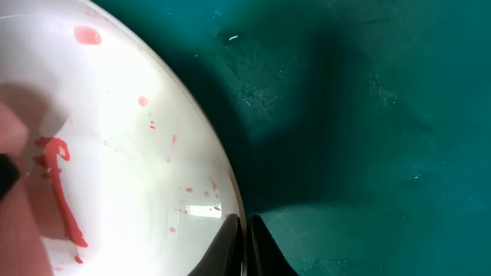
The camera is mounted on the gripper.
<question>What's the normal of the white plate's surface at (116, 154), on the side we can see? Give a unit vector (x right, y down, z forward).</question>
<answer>[-0.18, 0.31, -0.94]</answer>
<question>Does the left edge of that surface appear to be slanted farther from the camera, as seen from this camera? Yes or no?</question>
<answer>Yes</answer>
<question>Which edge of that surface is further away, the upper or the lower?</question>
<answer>Lower</answer>
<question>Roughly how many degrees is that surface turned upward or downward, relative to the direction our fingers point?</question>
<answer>Up by 7 degrees</answer>
